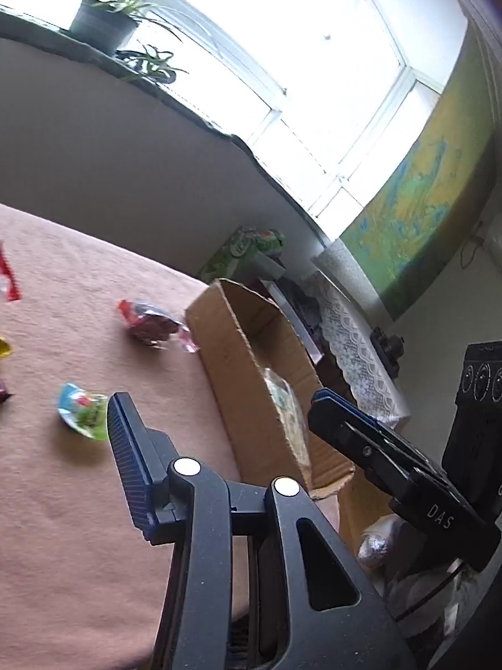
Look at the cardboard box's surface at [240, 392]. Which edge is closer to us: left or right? right
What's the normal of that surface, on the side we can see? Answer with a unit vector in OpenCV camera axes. (-0.64, -0.08, -0.76)
